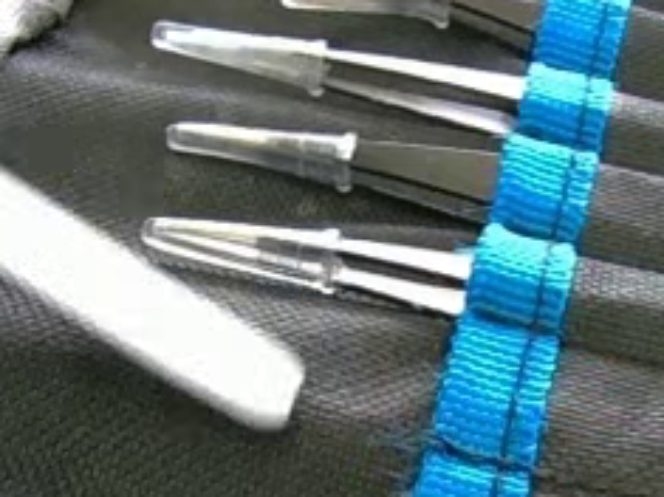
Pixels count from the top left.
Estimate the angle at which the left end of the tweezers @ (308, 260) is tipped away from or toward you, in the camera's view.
12 degrees away.
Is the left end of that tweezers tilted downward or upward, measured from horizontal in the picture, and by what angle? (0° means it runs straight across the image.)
9 degrees up.
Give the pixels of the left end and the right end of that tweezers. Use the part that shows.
(142, 235) and (468, 284)
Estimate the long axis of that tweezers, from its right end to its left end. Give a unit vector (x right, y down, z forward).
x=-0.98, y=-0.13, z=0.18
